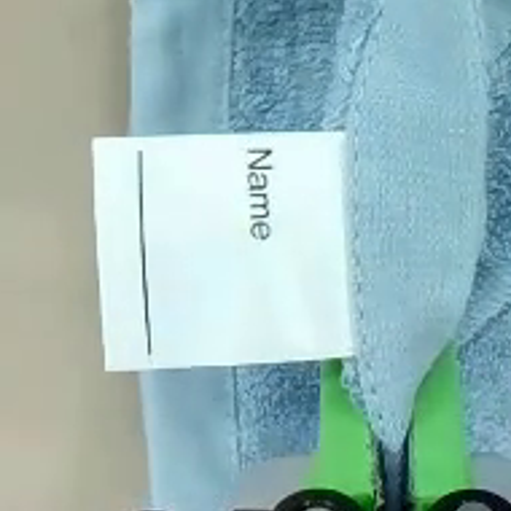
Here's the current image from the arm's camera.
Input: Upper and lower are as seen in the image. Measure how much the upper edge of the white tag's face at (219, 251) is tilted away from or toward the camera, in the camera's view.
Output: 6 degrees toward
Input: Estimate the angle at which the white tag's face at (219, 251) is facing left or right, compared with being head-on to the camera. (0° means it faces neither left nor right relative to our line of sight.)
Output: 4 degrees right
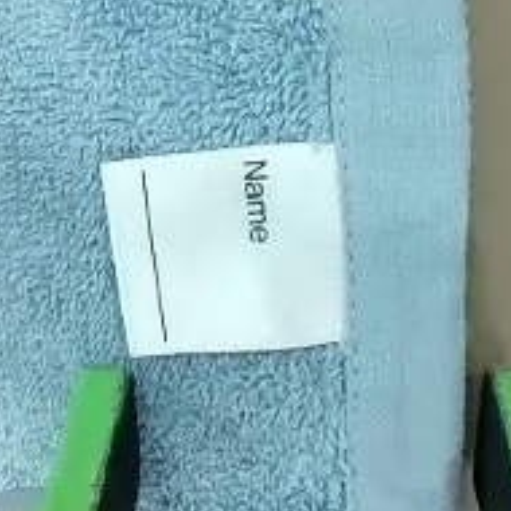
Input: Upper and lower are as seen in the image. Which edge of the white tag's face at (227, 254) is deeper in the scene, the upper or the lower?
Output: lower
